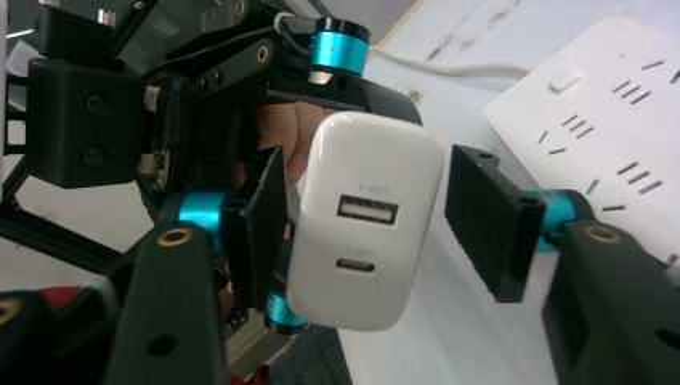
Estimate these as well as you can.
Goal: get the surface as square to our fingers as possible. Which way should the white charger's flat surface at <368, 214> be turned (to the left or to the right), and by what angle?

turn it 1 deg to the left

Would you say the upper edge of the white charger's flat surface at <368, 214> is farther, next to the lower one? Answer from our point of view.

nope

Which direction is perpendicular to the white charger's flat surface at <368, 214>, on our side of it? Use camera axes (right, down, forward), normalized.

[0.02, 0.12, -0.99]

